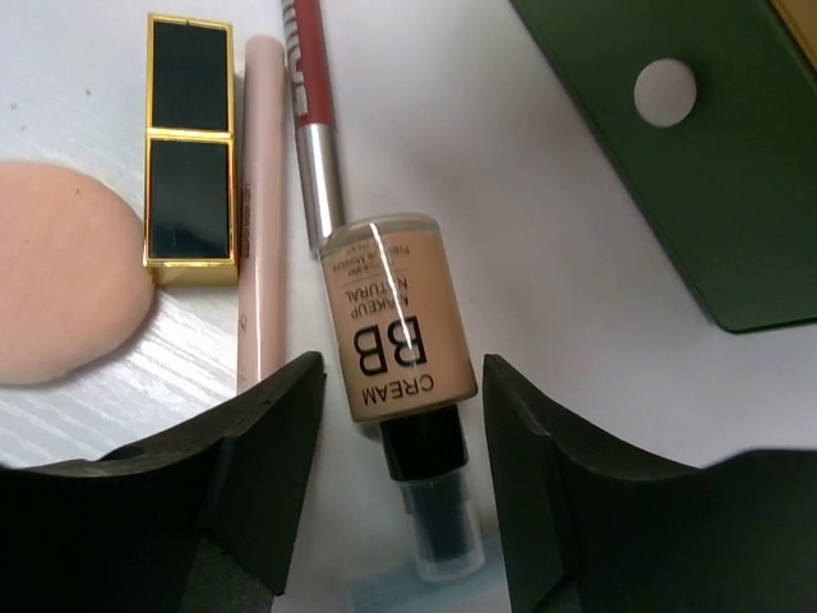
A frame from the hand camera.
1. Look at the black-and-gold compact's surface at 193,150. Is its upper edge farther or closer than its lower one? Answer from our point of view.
Farther
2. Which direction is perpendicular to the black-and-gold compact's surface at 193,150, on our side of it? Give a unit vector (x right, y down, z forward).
[0.27, -0.21, -0.94]
